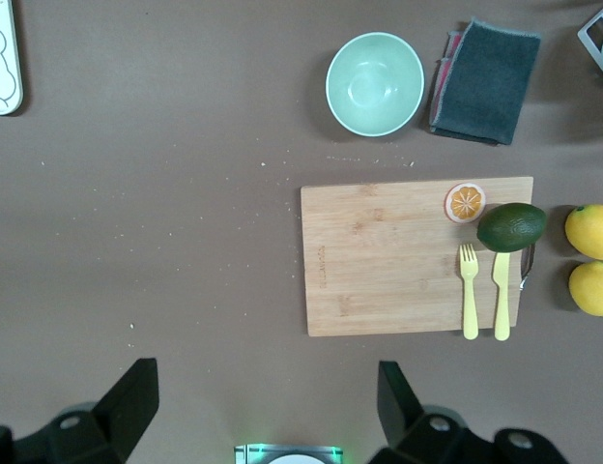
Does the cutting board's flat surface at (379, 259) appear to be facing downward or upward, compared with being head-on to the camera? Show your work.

Normal (right, down, forward): (-0.01, 0.26, -0.97)
Result: Down.

